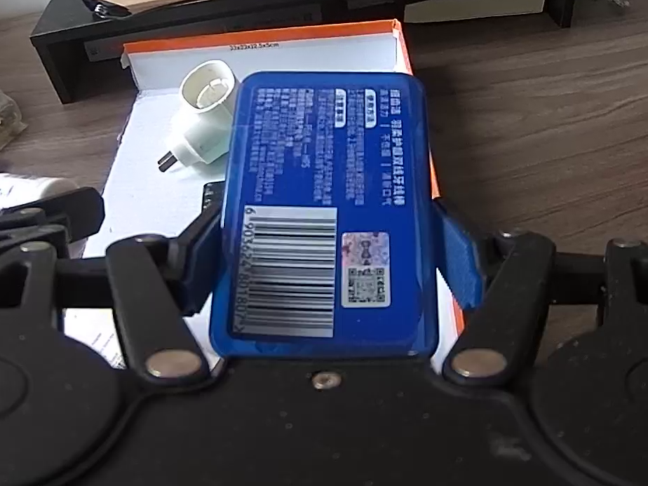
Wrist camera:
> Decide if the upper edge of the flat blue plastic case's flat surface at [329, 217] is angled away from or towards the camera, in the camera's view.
away from the camera
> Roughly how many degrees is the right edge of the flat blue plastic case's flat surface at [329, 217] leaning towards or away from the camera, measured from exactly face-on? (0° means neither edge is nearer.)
towards the camera by 2 degrees
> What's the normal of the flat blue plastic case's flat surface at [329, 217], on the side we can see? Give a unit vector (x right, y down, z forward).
x=-0.04, y=-0.32, z=-0.95
